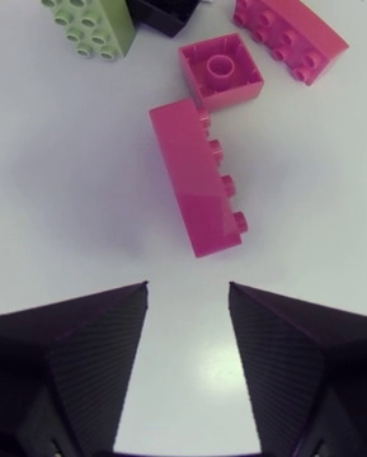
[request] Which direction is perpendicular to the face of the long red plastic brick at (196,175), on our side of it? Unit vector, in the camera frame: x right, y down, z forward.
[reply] [-0.05, 0.05, -1.00]
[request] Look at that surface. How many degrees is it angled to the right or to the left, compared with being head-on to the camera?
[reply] 0°
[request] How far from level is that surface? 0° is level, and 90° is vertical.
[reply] 2°
